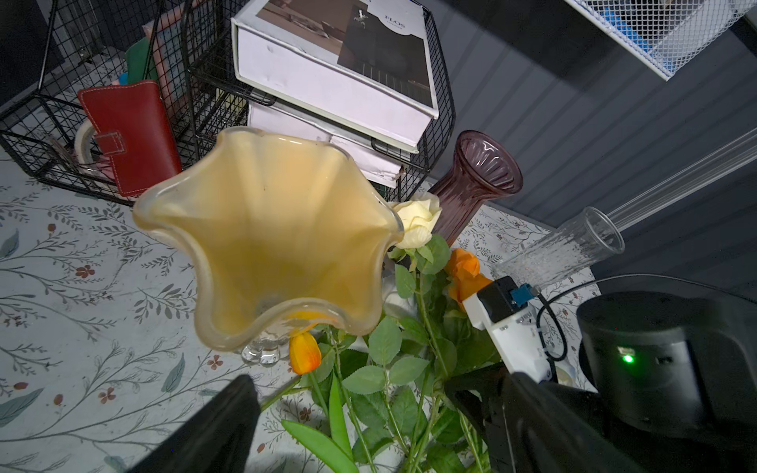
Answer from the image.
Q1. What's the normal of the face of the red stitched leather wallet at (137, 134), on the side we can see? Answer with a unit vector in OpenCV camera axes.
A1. (0.11, 0.27, -0.96)

